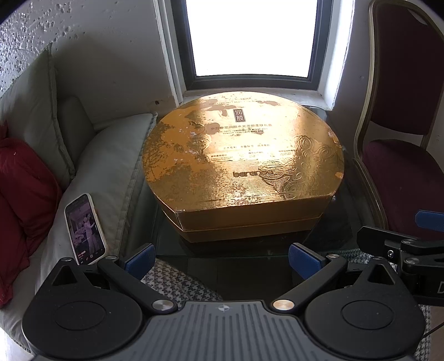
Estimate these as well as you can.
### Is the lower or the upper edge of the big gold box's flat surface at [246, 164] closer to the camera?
Lower

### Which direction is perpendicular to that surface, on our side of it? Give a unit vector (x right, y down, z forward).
x=-0.06, y=-0.62, z=-0.78

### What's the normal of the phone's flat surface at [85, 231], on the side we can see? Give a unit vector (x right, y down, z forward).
x=-0.01, y=-0.53, z=-0.85

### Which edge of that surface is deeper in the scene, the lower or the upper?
Upper

